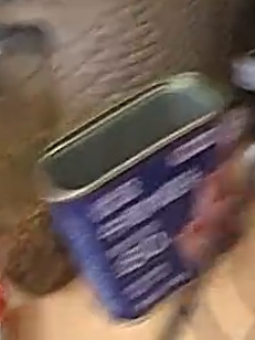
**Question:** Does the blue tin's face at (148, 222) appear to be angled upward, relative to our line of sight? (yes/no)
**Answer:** No

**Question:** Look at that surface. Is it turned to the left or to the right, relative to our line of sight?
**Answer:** Right

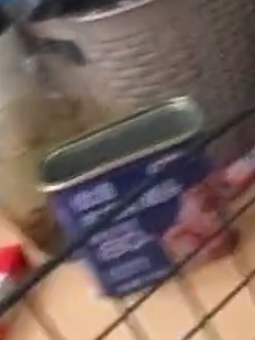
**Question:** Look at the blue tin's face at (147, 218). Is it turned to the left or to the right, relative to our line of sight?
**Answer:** Right

